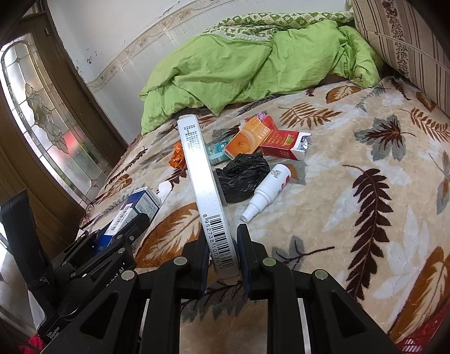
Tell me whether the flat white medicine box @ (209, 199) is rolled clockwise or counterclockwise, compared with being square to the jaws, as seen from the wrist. CCW
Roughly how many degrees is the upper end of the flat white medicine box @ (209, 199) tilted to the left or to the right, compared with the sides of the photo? 16° left
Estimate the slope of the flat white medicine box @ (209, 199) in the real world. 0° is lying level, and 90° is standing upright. 43°
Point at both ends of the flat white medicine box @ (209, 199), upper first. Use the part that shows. (186, 114) and (234, 283)
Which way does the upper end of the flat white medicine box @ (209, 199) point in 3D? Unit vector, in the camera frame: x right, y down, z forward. (-0.28, -0.95, 0.16)
